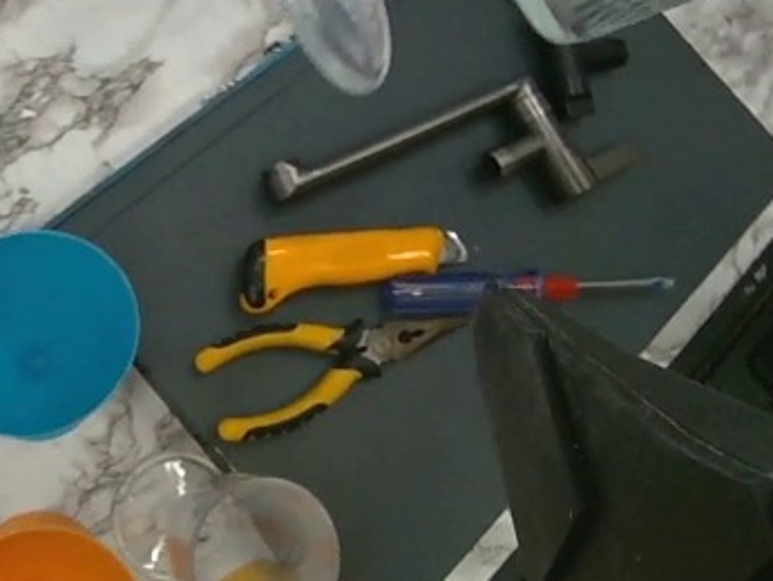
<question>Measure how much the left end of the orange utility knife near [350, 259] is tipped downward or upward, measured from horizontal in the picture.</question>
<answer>7 degrees downward.</answer>
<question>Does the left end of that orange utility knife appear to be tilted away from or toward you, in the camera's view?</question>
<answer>Toward me.</answer>
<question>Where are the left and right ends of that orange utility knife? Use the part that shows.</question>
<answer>[237, 273] and [465, 244]</answer>
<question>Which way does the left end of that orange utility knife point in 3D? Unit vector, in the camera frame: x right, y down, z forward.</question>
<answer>x=-0.89, y=0.13, z=-0.44</answer>
